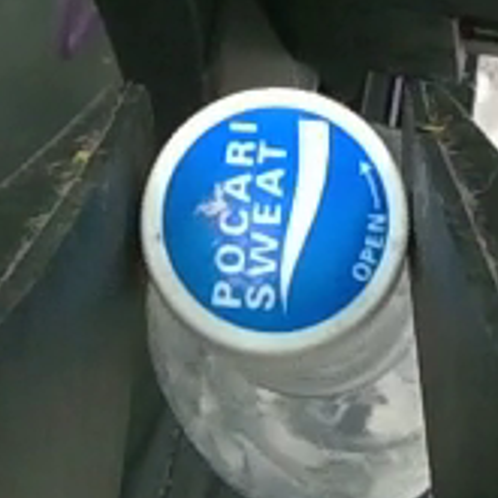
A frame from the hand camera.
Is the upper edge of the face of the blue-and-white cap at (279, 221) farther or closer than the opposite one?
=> farther
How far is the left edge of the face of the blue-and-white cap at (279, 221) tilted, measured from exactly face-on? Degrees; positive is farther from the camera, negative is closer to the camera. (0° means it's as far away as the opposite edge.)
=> 5
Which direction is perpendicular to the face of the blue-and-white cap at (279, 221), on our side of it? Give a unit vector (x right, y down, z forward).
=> [-0.11, -0.24, -0.96]
